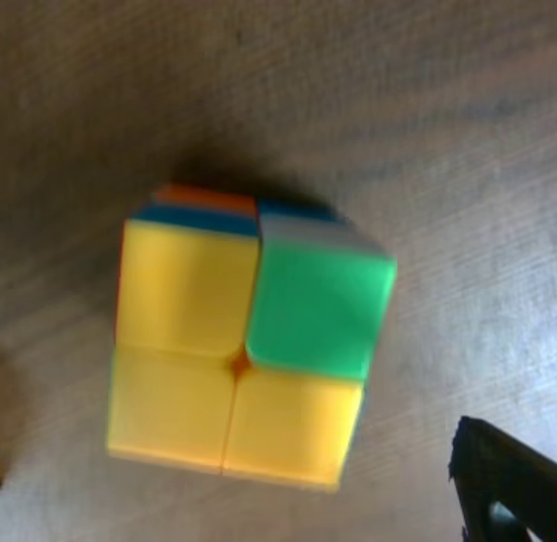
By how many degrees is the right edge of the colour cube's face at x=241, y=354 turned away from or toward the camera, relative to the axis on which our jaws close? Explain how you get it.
Normal (right, down, forward): x=0.08, y=0.27, z=-0.96
Line between the fingertips: x=0.99, y=0.01, z=0.15
Result: 4 degrees toward.

